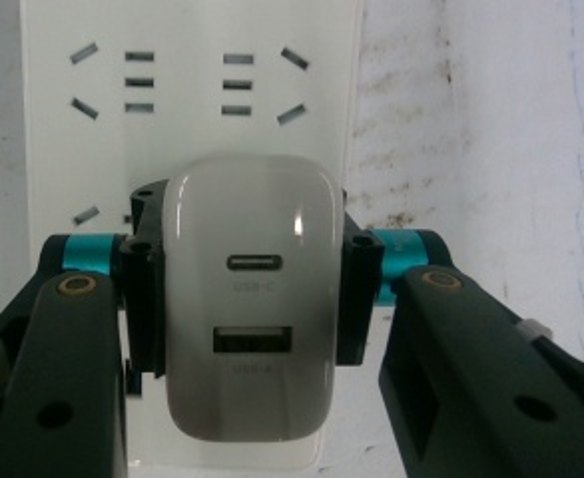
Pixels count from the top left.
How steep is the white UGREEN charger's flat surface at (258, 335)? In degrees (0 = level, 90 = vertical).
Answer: 4°
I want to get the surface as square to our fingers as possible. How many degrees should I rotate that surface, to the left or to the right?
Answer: turn it 1° to the left
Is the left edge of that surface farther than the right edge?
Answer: no
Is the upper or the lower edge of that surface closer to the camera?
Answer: the upper edge
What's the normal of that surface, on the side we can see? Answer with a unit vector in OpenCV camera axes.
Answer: x=0.23, y=0.20, z=-0.95
